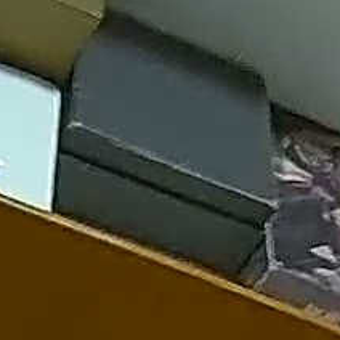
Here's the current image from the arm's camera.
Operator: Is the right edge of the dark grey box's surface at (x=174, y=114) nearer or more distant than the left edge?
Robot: More distant.
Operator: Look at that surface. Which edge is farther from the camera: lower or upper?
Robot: The upper edge.
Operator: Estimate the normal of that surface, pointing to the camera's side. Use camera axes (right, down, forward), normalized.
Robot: (0.47, -0.67, -0.58)
